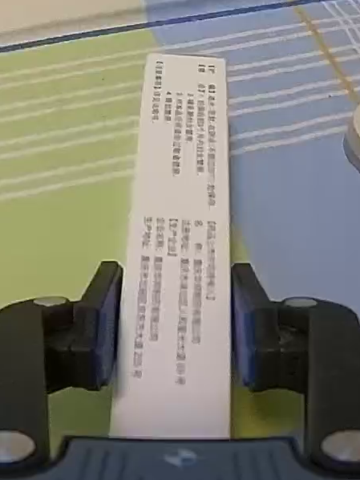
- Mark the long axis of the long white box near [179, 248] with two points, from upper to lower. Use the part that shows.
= [188, 54] and [170, 440]
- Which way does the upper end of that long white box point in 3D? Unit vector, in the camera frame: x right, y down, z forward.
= [0.04, -0.86, 0.50]
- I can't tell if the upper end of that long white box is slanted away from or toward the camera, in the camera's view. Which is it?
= away
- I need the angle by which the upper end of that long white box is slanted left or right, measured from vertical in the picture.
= 3° right
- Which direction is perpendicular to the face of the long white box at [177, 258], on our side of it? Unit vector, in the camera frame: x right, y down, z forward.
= [0.04, -0.50, -0.86]
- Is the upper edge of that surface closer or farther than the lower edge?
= farther
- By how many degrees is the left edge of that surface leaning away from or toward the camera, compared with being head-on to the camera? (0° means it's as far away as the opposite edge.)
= 2° toward
